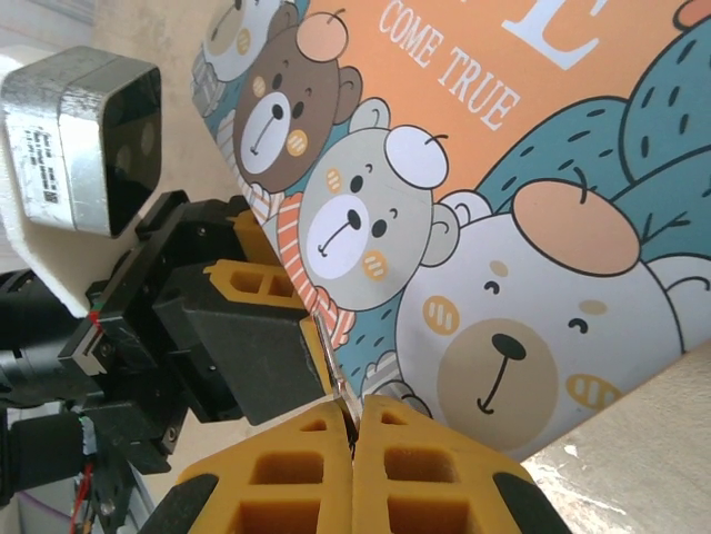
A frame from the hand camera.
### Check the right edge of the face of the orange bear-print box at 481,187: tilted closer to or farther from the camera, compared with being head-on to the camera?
closer

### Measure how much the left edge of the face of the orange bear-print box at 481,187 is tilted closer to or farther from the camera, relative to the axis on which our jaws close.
farther by 42°

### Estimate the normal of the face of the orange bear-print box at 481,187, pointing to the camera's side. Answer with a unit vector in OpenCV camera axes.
(-0.68, -0.02, -0.73)

